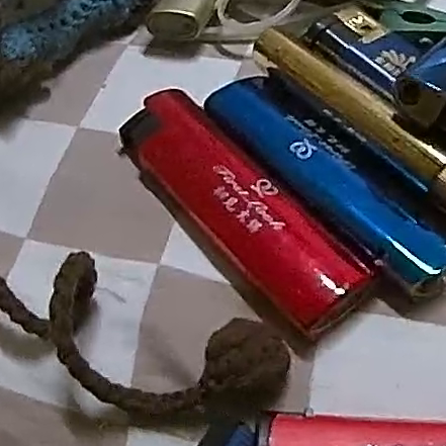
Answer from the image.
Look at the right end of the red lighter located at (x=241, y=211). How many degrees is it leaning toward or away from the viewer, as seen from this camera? Toward by 33 degrees
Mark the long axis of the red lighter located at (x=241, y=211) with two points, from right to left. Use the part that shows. (x=350, y=310) and (x=135, y=110)
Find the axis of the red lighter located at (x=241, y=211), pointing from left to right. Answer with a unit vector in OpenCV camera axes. (0.62, 0.58, -0.53)
